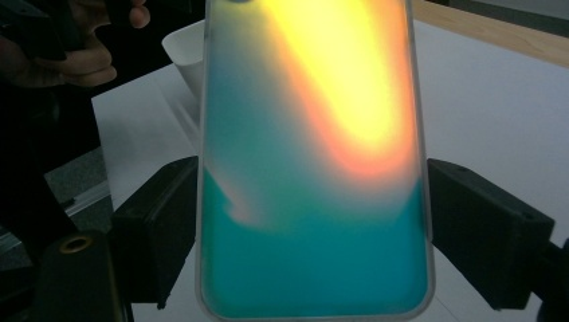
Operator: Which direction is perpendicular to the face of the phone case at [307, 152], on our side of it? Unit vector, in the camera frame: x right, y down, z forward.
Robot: [0.01, -0.16, -0.99]
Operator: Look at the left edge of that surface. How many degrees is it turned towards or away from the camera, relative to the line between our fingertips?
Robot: 0 degrees.
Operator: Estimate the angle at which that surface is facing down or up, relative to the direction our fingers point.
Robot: Up by 27 degrees.
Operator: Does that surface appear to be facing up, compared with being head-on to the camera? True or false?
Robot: True.
